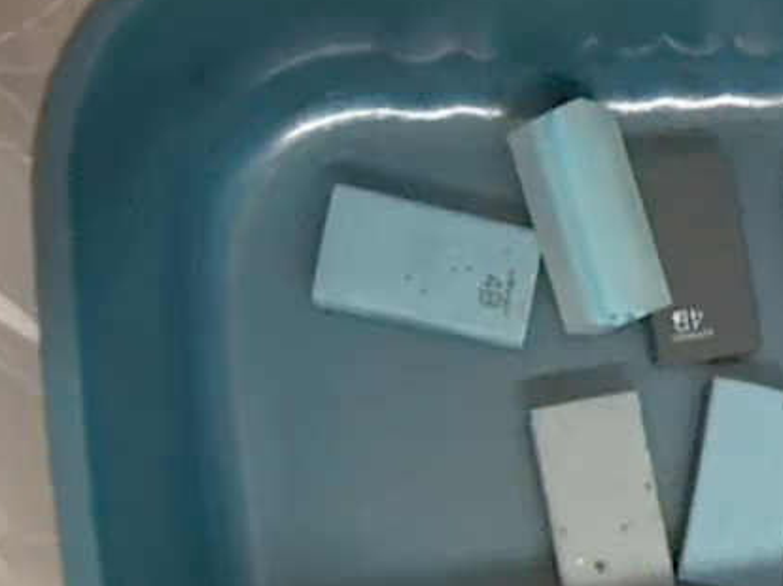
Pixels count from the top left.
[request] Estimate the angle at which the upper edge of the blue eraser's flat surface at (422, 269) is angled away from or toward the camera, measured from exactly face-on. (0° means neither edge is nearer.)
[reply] 13° away
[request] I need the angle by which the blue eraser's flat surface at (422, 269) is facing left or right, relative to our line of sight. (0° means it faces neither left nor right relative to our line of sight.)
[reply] 3° left
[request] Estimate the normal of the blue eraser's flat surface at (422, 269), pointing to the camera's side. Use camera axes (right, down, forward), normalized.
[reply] x=-0.07, y=-0.21, z=-0.98
